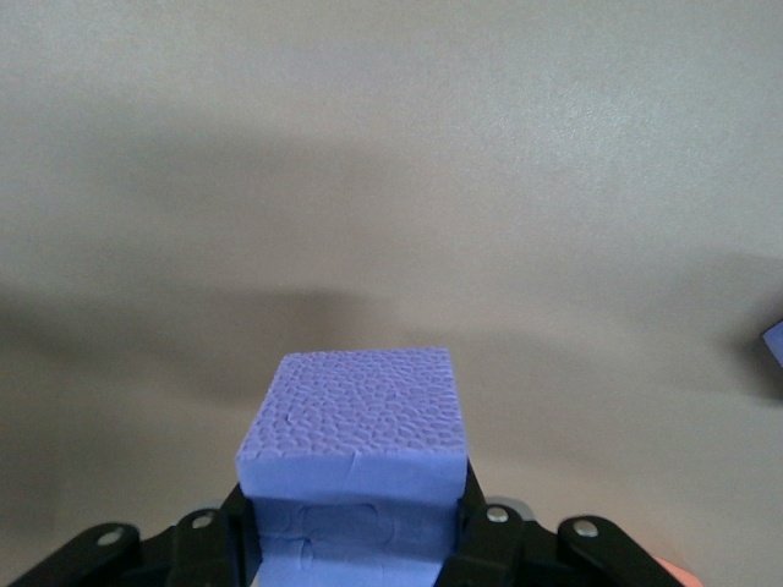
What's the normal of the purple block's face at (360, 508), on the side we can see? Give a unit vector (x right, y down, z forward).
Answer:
(-0.02, 0.22, -0.97)
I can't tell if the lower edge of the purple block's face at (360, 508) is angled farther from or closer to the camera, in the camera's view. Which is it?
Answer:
farther from the camera
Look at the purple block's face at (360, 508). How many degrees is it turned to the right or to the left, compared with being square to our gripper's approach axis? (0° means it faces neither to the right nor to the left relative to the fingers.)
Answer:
to the left by 2°
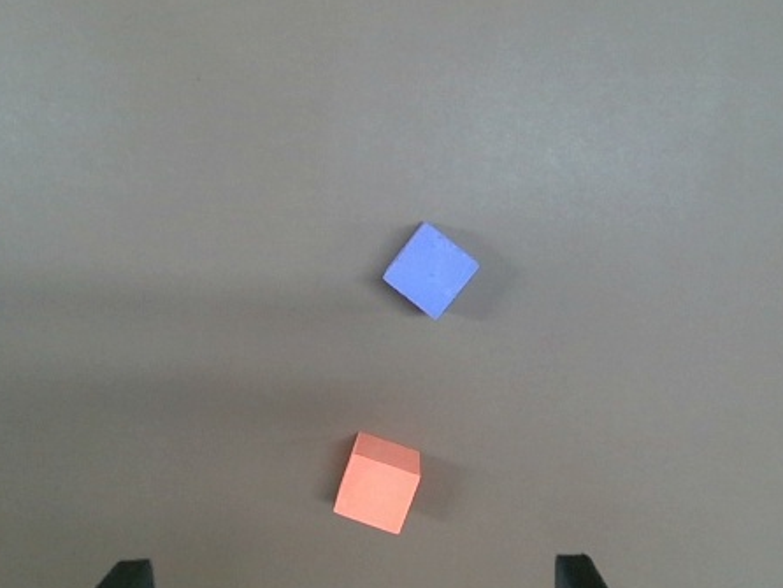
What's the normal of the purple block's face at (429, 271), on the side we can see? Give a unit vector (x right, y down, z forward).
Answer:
(-0.06, 0.06, -1.00)
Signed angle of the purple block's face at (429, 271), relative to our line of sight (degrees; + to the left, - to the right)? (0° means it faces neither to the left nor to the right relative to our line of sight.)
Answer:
0
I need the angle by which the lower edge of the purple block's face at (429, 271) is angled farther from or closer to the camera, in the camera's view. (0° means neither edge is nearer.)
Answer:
farther from the camera by 2°
